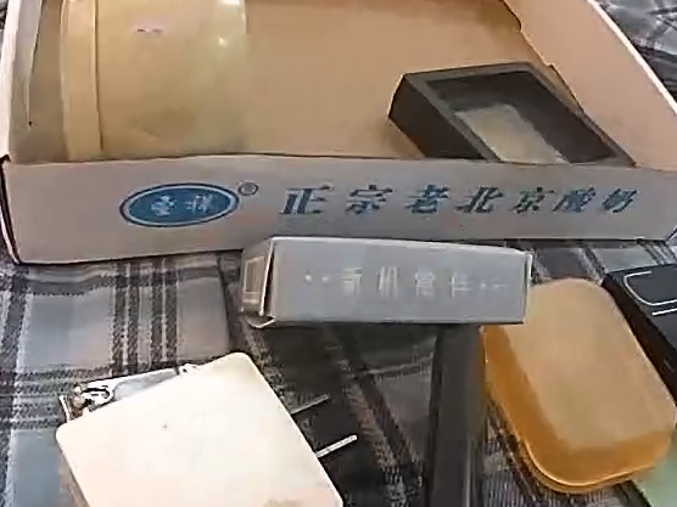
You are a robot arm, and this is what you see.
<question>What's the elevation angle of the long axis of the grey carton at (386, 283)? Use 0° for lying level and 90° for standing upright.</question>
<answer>0°</answer>
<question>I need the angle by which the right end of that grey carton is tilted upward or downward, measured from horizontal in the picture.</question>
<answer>down by 2°</answer>
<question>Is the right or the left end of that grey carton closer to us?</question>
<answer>left</answer>
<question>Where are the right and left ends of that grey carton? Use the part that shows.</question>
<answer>(531, 291) and (241, 279)</answer>
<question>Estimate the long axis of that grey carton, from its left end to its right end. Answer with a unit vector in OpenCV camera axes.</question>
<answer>x=0.96, y=0.05, z=0.26</answer>
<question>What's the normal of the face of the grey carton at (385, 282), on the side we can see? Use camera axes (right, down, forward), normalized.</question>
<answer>x=0.27, y=-0.15, z=-0.95</answer>
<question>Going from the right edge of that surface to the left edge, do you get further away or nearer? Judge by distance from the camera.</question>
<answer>nearer</answer>
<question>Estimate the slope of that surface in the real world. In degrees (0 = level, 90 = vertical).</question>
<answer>36°</answer>
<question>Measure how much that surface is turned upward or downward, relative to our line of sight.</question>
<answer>up by 7°</answer>
